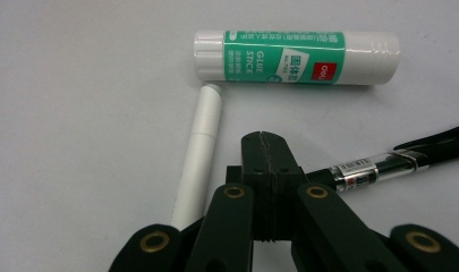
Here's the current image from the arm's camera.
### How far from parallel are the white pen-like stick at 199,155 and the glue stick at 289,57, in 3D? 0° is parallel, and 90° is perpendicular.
85 degrees

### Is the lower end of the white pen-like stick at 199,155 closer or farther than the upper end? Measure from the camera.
closer

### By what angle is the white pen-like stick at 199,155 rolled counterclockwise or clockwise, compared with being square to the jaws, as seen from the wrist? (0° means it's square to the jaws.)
clockwise by 11 degrees

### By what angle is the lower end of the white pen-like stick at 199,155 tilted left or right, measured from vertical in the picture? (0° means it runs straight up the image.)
left by 12 degrees

